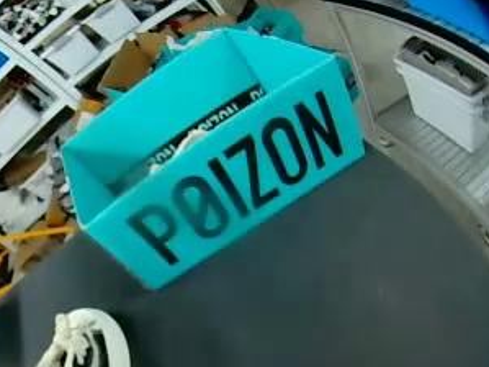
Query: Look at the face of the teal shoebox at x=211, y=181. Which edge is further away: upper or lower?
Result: The lower edge
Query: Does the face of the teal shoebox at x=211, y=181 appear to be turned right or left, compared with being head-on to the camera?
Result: Right
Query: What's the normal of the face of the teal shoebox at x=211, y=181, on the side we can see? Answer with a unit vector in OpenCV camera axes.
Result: x=0.43, y=0.46, z=-0.78
